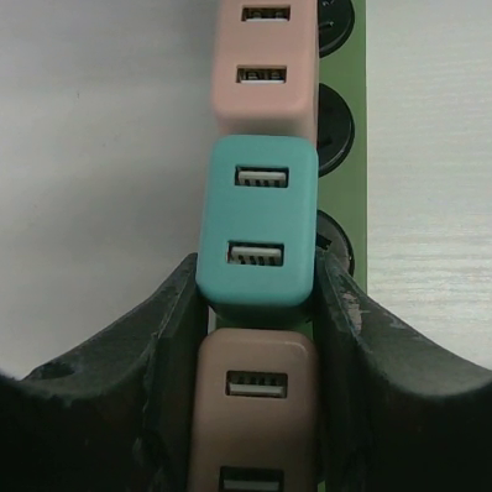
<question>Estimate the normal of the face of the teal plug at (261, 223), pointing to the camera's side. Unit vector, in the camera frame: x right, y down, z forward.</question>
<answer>x=-0.07, y=-0.24, z=-0.97</answer>
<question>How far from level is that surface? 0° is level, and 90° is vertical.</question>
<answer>5°</answer>
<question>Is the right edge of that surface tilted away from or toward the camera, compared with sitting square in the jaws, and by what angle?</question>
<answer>Toward the camera by 1°</answer>
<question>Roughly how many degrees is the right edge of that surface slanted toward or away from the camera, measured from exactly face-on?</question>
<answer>Toward the camera by 2°</answer>
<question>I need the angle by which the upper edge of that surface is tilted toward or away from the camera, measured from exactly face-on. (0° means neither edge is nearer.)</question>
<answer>Away from the camera by 17°</answer>
